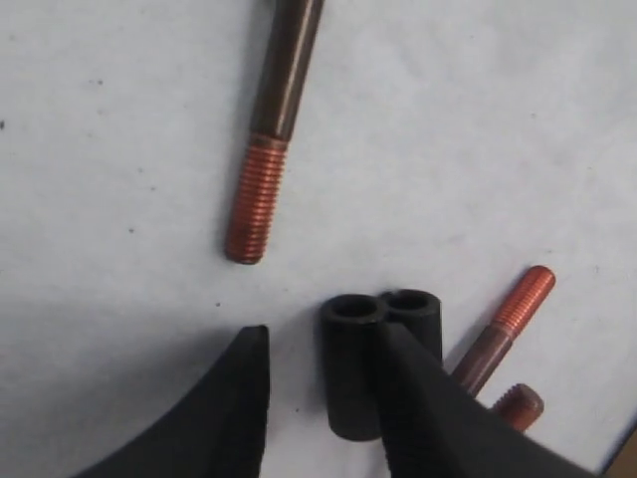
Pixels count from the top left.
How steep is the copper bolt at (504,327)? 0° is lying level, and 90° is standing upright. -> 4°
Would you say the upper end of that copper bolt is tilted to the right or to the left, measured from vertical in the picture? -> To the right
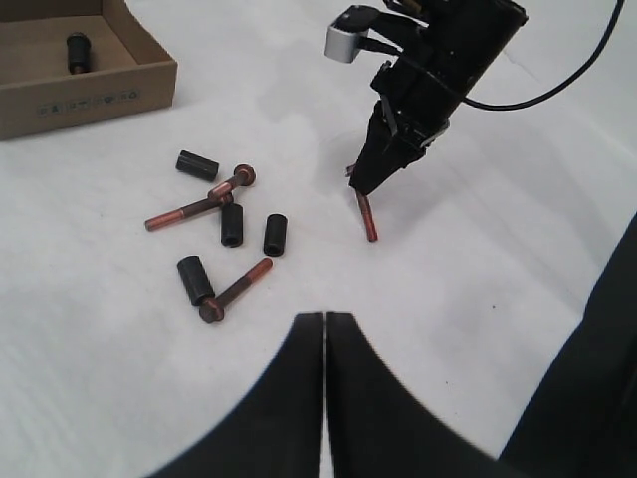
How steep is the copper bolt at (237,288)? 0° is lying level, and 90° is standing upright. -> 9°
